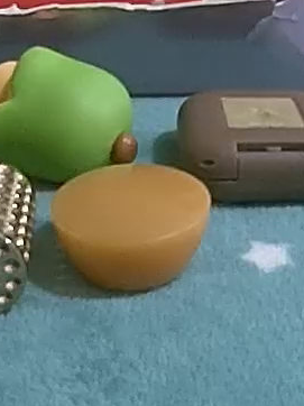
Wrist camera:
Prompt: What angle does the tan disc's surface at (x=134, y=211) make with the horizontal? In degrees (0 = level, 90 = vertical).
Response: 2 degrees.

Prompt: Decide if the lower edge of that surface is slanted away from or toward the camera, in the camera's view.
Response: Toward the camera.

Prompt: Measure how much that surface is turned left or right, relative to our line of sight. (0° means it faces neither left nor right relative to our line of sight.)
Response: Left by 4 degrees.

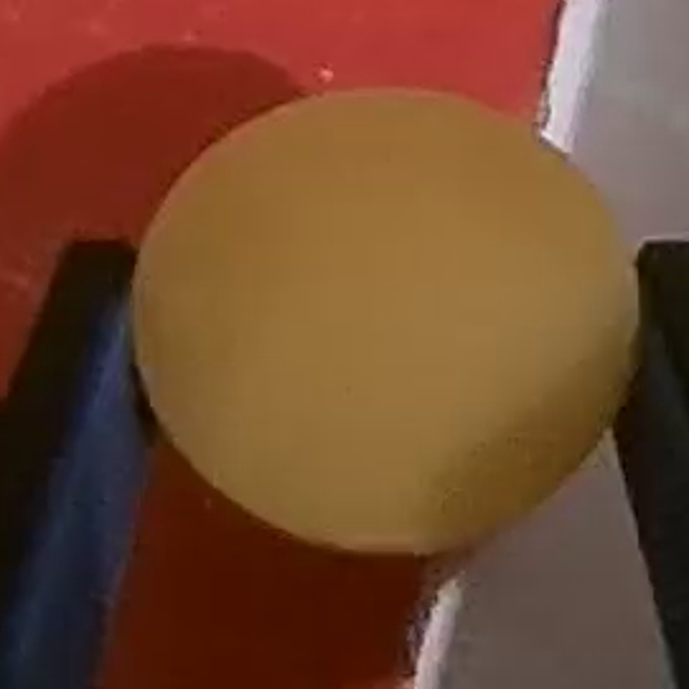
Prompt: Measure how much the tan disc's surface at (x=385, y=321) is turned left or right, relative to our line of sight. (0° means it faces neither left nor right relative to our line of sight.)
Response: 0 degrees.

